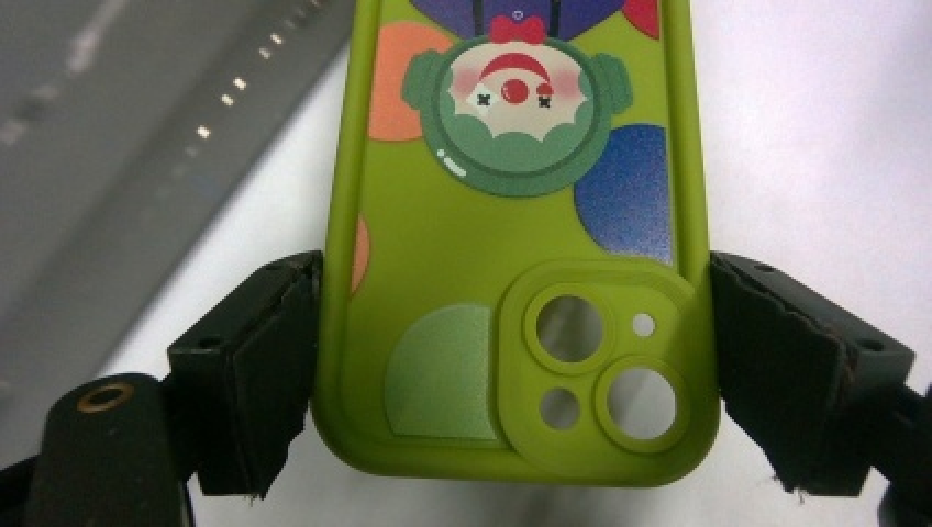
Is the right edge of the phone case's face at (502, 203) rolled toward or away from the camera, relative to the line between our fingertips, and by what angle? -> toward the camera by 2 degrees
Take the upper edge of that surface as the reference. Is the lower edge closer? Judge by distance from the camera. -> yes
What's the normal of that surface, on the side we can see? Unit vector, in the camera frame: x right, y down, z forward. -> (-0.04, -0.23, -0.97)
